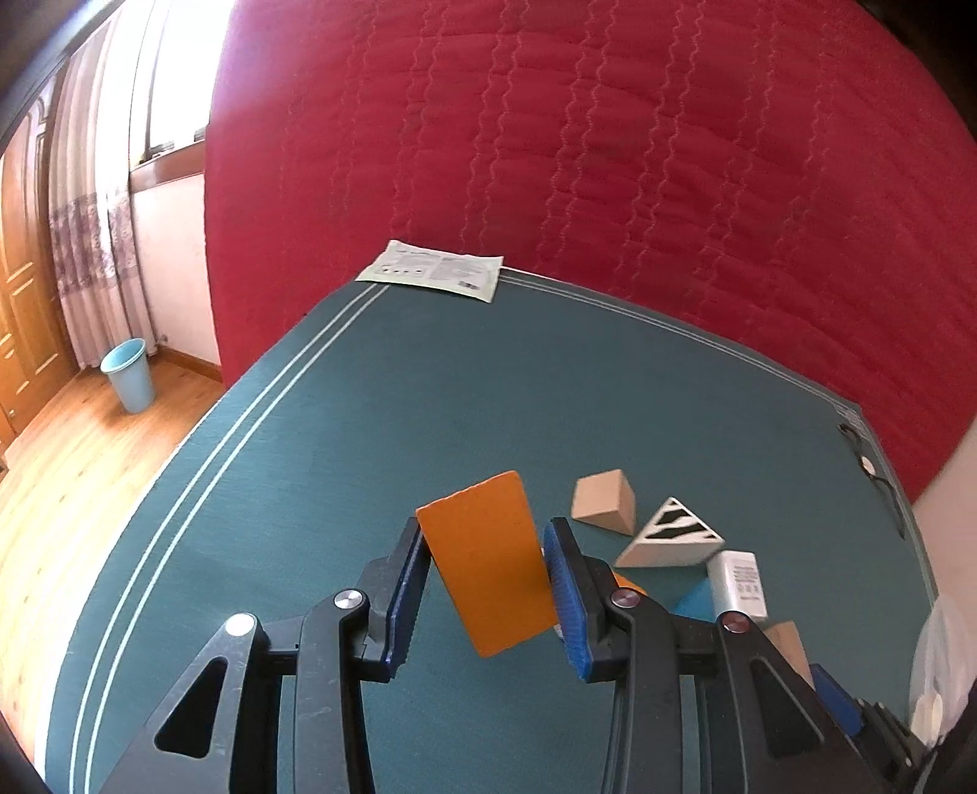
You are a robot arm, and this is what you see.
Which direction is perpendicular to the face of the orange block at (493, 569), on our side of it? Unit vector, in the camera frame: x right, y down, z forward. (0.27, 0.04, -0.96)
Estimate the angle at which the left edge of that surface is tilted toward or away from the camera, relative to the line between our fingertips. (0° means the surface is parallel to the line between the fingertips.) toward by 15°
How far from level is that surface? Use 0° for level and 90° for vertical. 50°
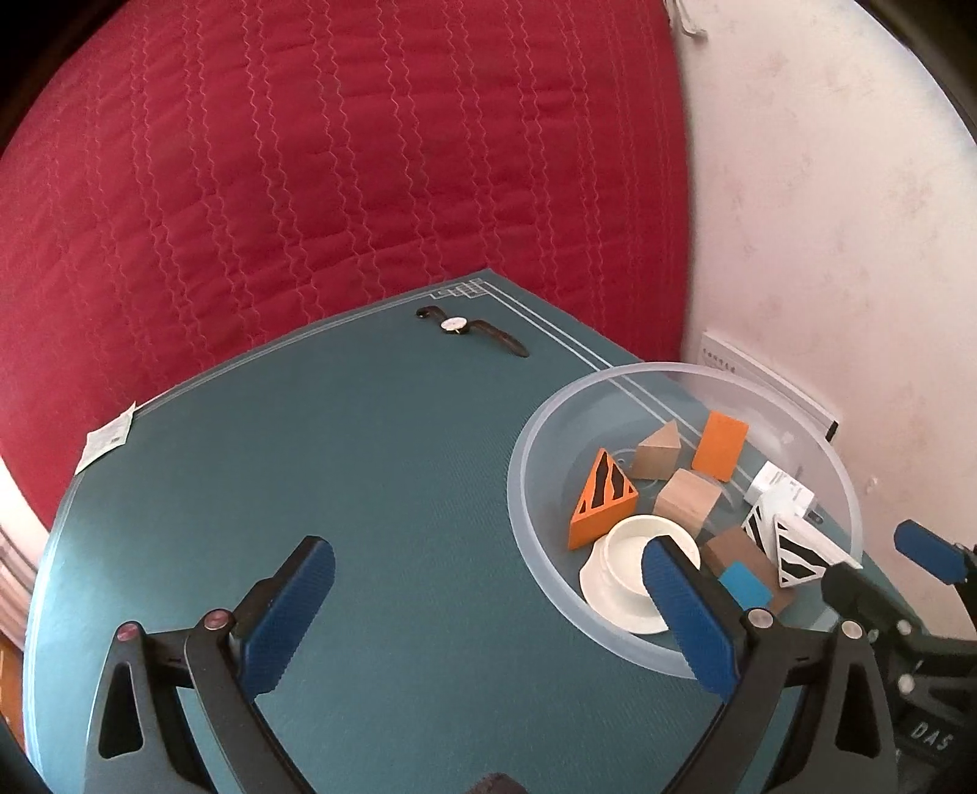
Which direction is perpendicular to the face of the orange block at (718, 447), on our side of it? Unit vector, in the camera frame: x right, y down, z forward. (-0.49, -0.14, -0.86)
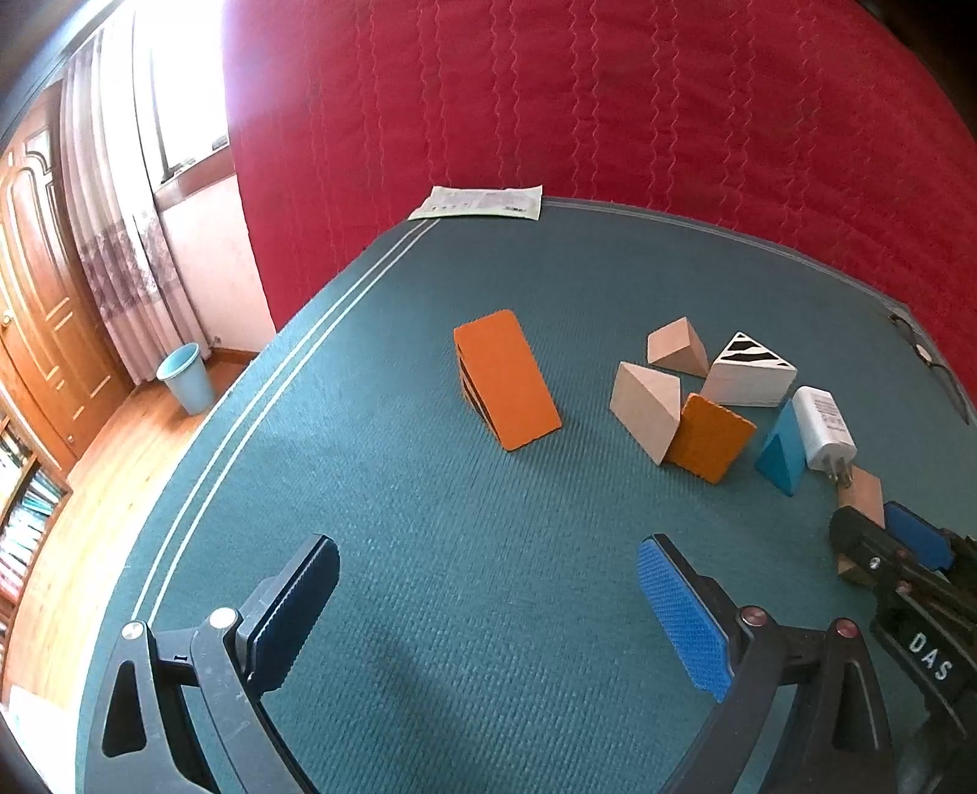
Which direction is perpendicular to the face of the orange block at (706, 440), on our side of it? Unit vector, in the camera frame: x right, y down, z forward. (-0.53, 0.60, -0.60)
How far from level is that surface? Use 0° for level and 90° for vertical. 88°
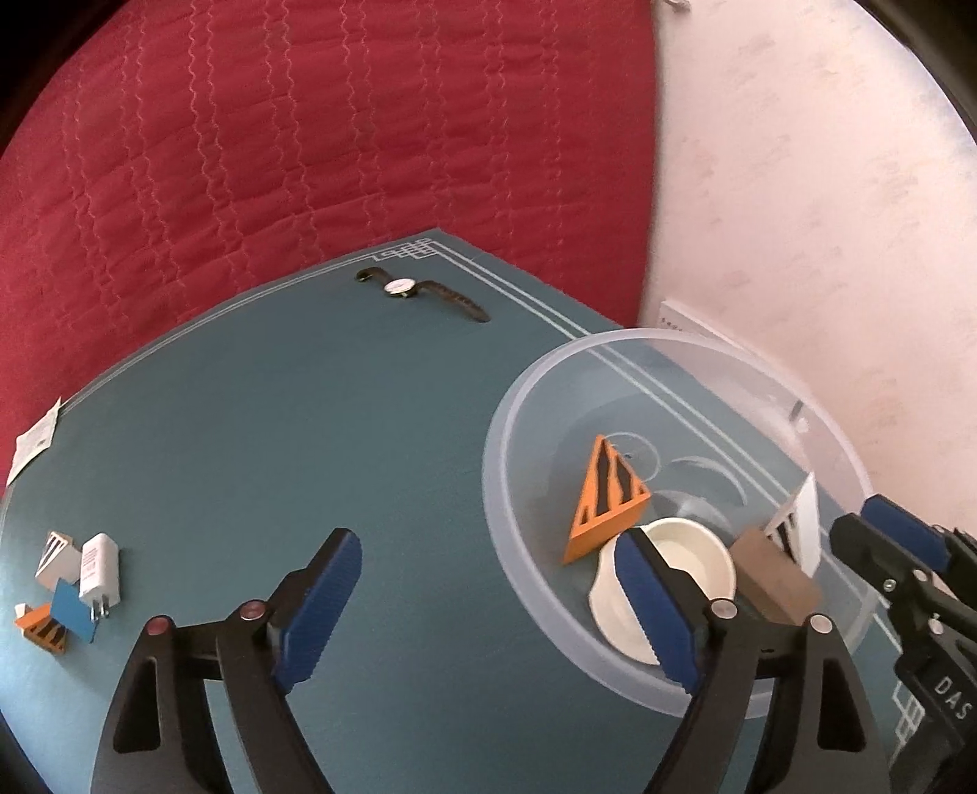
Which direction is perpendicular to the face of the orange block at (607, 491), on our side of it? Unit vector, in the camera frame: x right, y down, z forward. (-0.03, -0.75, -0.66)
